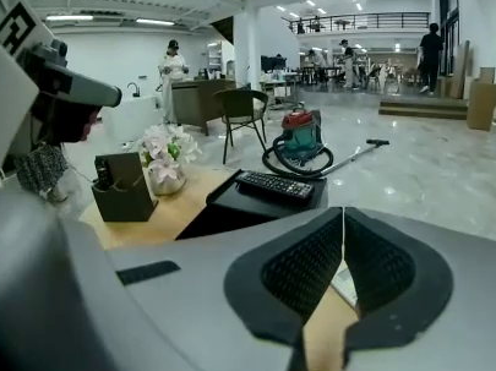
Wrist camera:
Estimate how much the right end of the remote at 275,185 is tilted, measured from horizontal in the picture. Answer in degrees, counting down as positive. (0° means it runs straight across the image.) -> 14
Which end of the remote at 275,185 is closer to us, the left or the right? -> Right
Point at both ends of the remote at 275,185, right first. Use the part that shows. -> 312,193 and 237,174
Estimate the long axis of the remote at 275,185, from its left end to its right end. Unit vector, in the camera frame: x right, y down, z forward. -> (0.73, 0.23, -0.64)
